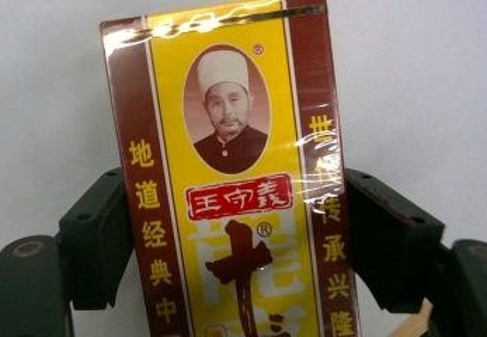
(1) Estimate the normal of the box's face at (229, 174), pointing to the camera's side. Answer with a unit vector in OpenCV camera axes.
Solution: (0.14, 0.13, -0.98)
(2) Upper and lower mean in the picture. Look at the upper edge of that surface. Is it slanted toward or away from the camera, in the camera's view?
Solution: Toward.
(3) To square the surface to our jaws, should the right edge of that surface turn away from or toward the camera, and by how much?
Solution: Turn it 1 deg toward the camera.
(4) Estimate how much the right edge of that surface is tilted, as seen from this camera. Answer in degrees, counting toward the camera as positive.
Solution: -6
